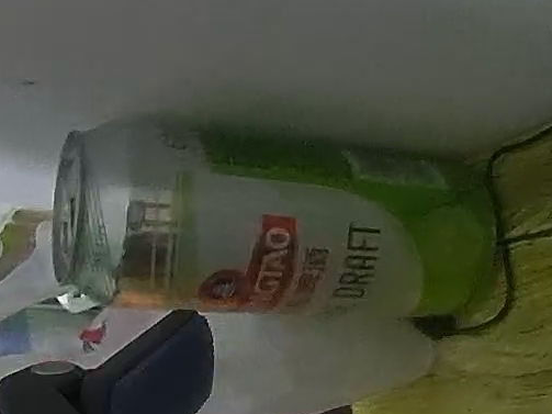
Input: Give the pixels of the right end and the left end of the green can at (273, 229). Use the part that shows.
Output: (494, 250) and (54, 203)
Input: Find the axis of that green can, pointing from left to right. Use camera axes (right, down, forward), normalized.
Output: [0.92, 0.11, 0.38]
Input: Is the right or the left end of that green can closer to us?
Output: the left end
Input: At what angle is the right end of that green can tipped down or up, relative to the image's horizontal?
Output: 6° down
